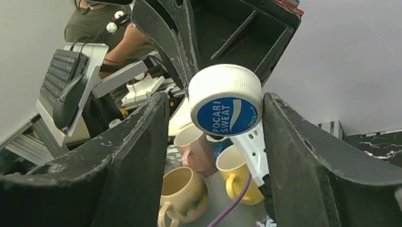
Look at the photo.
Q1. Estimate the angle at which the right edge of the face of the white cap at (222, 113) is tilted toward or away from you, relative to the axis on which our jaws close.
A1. toward me by 1°

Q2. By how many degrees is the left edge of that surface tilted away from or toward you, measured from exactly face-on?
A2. 0°

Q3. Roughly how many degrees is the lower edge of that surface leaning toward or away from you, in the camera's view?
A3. away from me by 50°

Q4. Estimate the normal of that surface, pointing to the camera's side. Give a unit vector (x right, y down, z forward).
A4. [-0.04, 0.77, -0.64]

